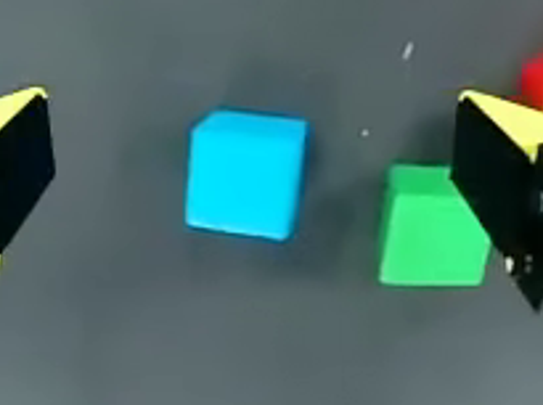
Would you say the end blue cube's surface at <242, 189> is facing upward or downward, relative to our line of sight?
Downward
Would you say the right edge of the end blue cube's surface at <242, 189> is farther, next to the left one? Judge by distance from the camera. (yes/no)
No
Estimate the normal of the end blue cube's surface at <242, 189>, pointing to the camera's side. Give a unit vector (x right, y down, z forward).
[-0.12, 0.30, -0.95]
